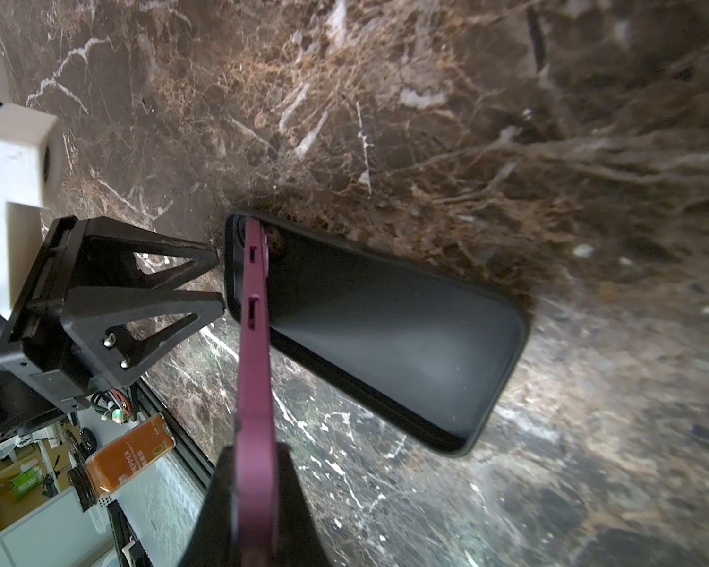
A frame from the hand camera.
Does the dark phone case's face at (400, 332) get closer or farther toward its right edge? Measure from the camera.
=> closer
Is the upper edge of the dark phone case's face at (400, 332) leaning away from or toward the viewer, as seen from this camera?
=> toward
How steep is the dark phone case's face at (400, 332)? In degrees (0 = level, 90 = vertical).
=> 2 deg
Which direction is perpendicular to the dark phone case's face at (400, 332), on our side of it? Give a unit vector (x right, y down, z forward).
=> x=-0.46, y=0.31, z=-0.83
